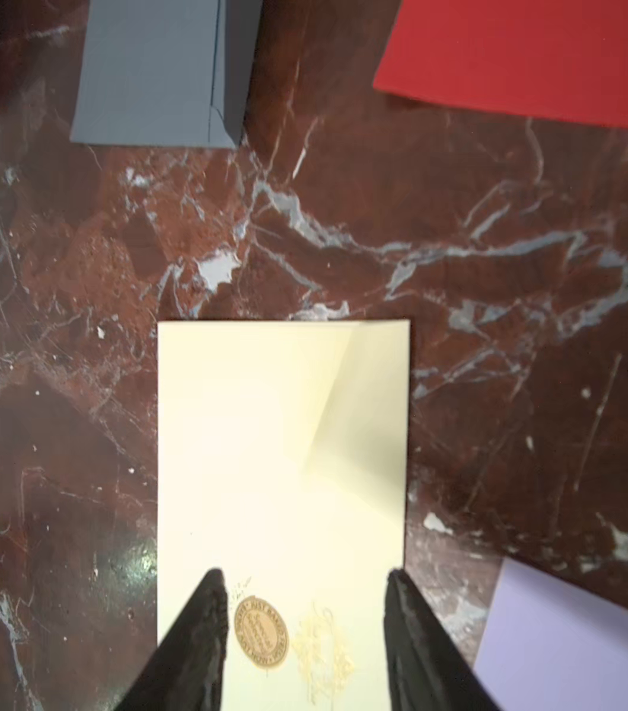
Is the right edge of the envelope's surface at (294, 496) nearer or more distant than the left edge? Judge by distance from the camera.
Nearer.

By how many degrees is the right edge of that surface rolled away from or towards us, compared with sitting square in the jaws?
Towards us by 27 degrees.

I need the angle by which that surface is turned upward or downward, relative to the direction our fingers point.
Upward by 26 degrees.

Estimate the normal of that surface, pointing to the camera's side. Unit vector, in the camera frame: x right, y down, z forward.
[-0.44, 0.00, -0.90]

